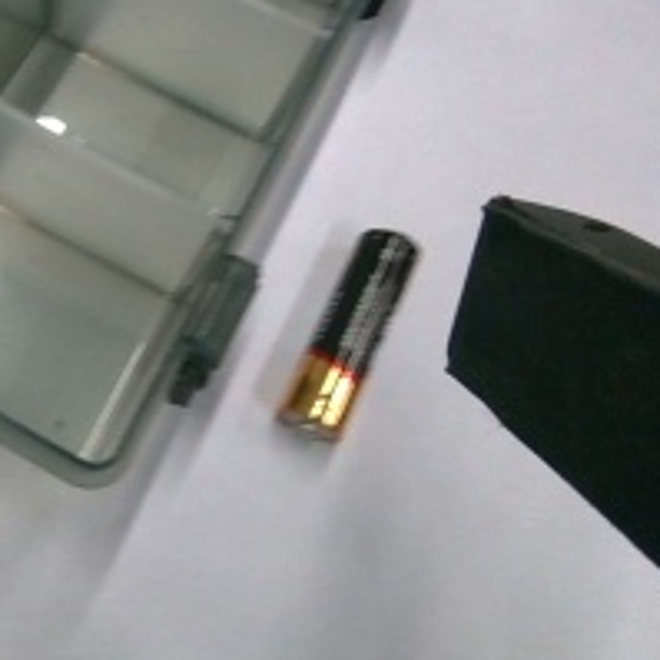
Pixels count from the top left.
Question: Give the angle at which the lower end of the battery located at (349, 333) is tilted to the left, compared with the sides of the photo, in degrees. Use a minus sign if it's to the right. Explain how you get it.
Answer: Ends: lower (305, 431); upper (394, 232)
Result: 24

